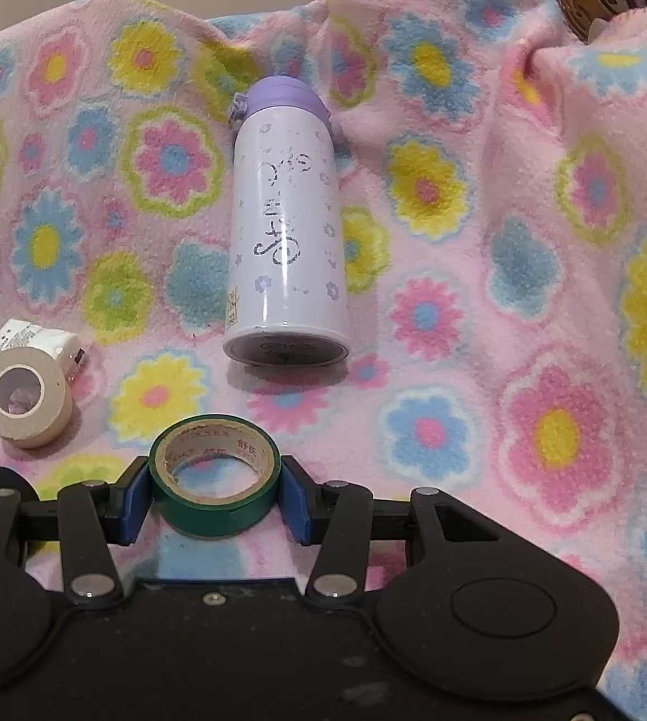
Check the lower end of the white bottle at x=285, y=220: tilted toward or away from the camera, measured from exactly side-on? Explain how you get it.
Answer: Ends: lower x=285, y=368; upper x=280, y=75
Axis, upper to lower (right, down, forward): [0.00, 0.96, -0.28]
Result: toward
